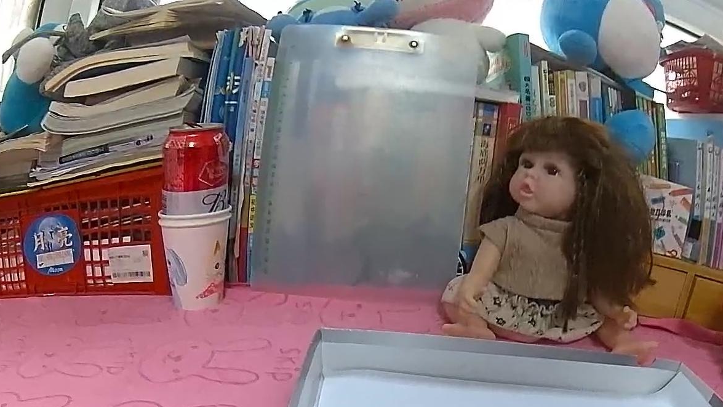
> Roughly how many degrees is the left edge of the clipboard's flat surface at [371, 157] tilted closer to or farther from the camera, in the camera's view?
farther by 1 degree
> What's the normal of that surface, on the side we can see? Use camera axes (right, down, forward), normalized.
(-0.03, -0.04, -1.00)
